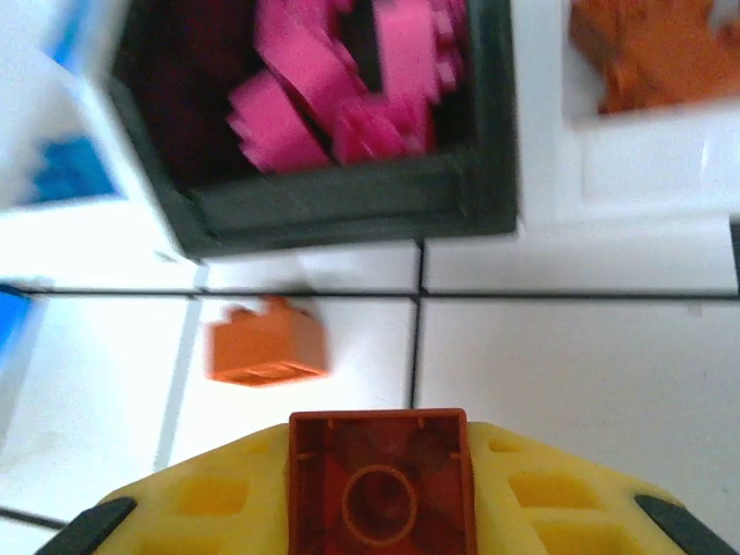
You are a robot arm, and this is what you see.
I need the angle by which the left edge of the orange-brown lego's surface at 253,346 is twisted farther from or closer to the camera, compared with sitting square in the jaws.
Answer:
17° farther
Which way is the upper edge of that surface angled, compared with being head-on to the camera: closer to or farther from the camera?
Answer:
farther
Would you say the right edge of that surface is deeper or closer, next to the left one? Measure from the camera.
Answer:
closer
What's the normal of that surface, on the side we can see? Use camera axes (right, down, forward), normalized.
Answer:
[-0.32, -0.34, -0.89]
